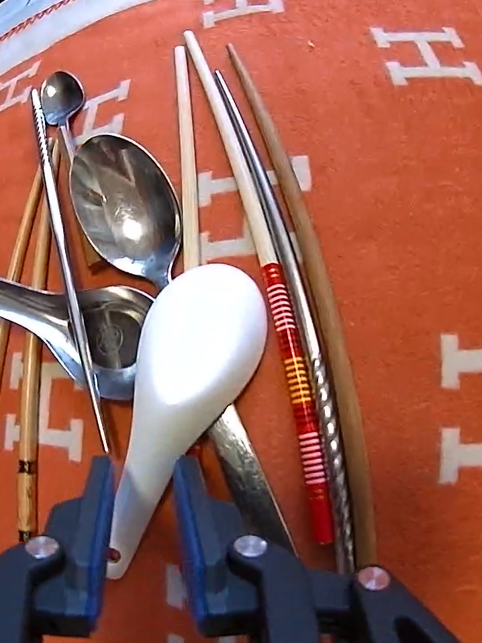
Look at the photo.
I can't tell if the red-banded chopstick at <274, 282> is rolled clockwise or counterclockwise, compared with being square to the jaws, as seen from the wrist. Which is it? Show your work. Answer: Ends: upper <185, 32>; lower <322, 545>
Axis, lower to upper (right, down, forward): [-0.20, -0.93, 0.31]
Fingers: [-0.23, -0.16, 0.96]
Result: CCW
